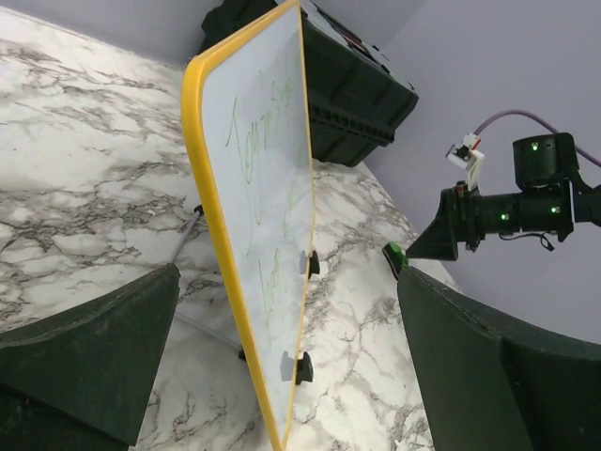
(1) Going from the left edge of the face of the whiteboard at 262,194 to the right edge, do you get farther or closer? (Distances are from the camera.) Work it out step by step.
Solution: Normal (right, down, forward): x=0.99, y=-0.01, z=-0.13
Result: Farther.
